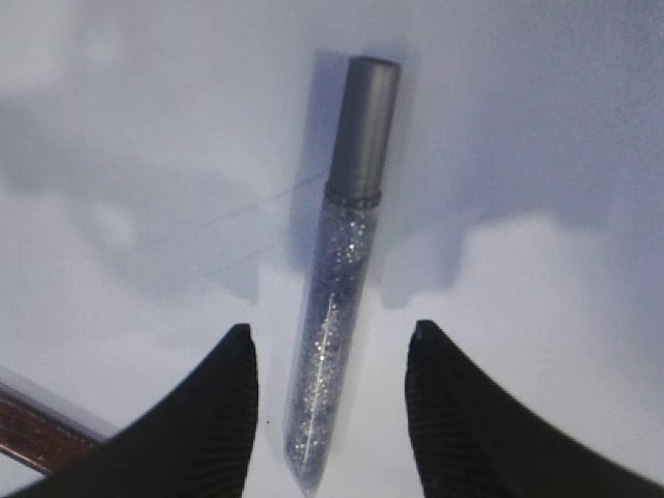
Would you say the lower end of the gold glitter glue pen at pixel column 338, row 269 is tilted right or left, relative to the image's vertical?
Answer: Left.
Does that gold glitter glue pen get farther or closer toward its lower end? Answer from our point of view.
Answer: Farther.
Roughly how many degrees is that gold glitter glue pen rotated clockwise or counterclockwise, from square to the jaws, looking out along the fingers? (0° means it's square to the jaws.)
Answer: Clockwise by 8°.
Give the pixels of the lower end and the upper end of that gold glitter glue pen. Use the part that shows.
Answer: column 298, row 494 and column 376, row 58
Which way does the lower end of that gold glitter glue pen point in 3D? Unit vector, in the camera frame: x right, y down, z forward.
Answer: (-0.15, 0.88, 0.45)
